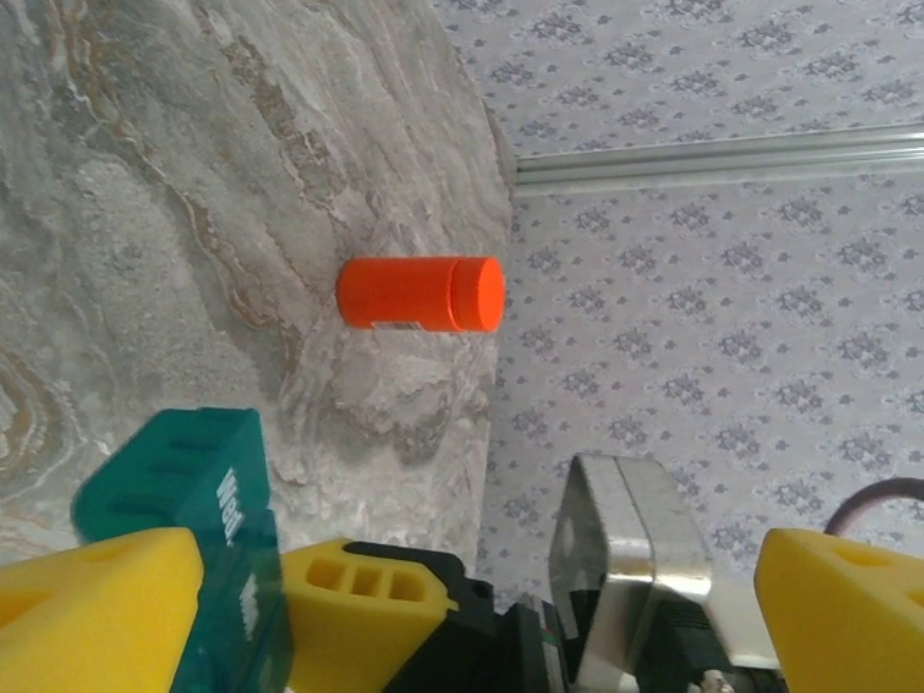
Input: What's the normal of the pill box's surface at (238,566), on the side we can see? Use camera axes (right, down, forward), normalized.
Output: x=0.99, y=0.07, z=-0.07
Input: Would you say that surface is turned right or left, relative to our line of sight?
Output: Right
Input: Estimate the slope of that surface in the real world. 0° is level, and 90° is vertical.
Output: 19 degrees
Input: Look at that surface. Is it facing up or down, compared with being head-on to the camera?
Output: Down
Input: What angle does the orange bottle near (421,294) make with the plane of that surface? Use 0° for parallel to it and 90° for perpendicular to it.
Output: 72 degrees
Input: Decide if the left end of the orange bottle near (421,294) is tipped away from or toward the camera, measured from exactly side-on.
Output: Away
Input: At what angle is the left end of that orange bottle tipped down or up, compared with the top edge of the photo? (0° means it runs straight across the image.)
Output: 2 degrees up
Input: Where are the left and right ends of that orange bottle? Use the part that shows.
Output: (335,292) and (504,296)
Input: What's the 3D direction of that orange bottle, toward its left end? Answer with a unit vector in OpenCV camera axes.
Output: x=-0.92, y=-0.06, z=0.38
